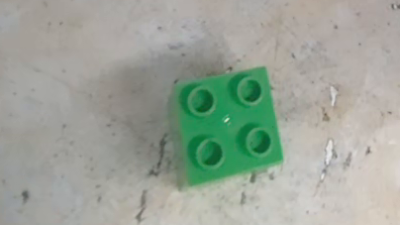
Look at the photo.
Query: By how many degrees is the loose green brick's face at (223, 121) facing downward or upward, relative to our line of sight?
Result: 7° up
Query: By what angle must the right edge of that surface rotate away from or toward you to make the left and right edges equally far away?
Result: turn it 7° toward me
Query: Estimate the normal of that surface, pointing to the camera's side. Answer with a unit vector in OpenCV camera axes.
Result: (0.09, -0.13, -0.99)
